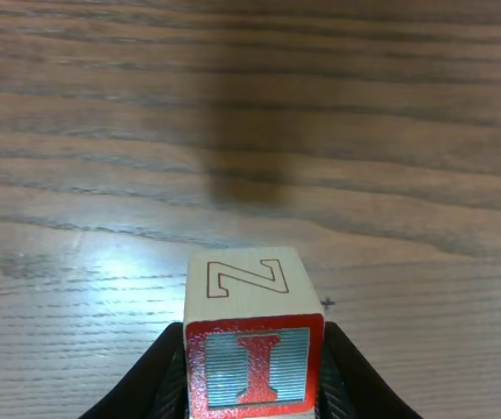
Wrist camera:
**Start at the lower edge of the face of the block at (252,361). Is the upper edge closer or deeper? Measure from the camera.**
closer

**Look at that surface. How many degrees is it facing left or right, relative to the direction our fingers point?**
6° right

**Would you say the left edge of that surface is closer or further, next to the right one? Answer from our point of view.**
closer

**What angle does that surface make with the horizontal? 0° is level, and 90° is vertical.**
6°

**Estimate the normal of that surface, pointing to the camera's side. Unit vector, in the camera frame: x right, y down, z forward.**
[0.10, 0.35, -0.93]

